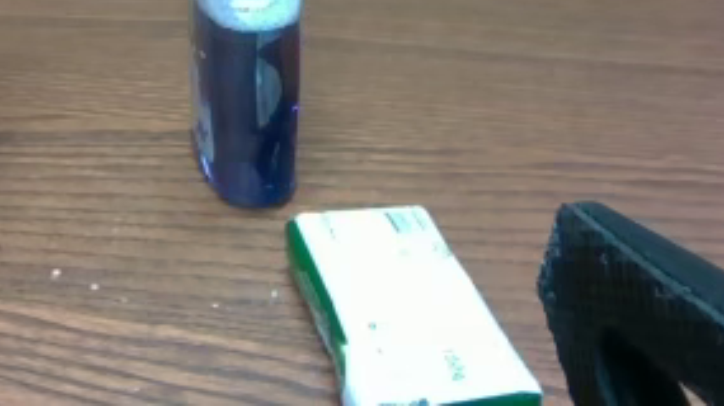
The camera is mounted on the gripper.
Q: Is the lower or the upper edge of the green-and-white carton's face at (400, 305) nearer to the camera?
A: Lower.
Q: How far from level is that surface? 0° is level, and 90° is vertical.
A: 2°.
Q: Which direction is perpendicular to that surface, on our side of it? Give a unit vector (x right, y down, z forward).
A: x=0.06, y=-0.76, z=-0.65
